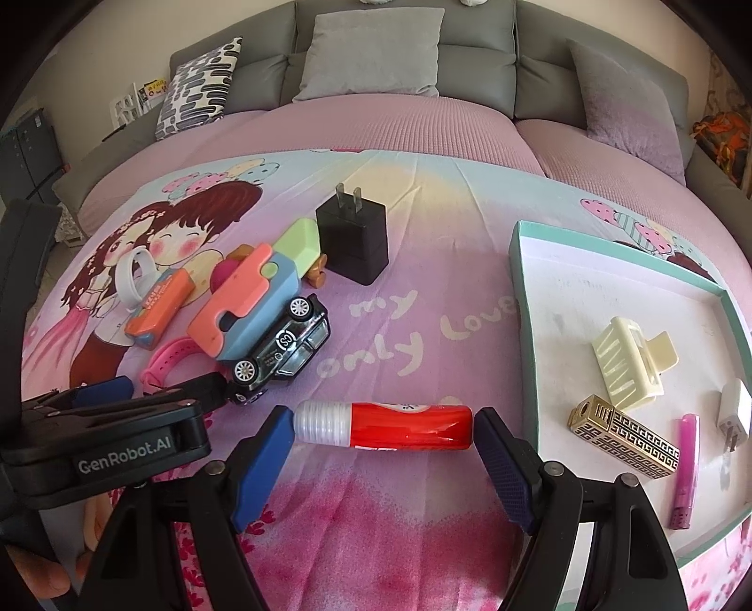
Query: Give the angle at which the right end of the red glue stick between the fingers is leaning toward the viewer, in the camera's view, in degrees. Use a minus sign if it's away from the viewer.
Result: -5
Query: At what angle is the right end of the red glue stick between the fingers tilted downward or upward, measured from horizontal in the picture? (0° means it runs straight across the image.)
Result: 3° down
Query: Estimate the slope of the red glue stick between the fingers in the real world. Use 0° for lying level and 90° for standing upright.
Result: 8°
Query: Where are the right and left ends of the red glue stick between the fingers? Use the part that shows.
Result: 473,429 and 293,418
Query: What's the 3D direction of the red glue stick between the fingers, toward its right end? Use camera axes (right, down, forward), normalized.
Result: (1.00, 0.09, 0.03)
